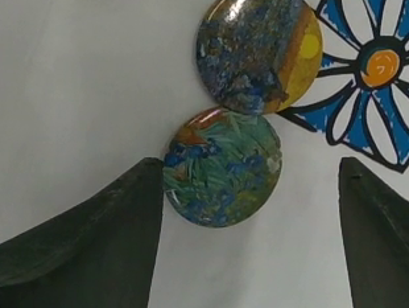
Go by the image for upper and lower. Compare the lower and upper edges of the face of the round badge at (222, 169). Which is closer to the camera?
the upper edge

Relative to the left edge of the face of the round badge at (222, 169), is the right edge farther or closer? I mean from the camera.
farther

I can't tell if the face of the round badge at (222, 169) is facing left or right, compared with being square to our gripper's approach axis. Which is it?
right

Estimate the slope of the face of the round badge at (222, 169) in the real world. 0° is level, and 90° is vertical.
6 degrees

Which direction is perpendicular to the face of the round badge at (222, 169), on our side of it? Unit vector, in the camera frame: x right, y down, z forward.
(0.33, 0.29, -0.90)

